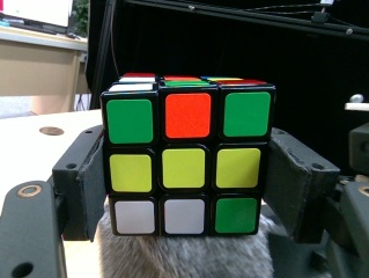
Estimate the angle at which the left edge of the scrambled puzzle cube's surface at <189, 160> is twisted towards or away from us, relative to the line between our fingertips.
away by 3 degrees
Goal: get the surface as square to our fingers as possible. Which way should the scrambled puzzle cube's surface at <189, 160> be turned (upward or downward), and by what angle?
0 degrees
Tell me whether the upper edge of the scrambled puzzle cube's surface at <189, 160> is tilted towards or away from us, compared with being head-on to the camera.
towards
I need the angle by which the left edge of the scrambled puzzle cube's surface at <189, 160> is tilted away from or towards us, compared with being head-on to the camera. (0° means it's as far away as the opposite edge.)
towards by 5 degrees
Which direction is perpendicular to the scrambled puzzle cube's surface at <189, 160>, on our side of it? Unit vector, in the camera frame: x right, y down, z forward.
[0.06, 0.30, -0.95]
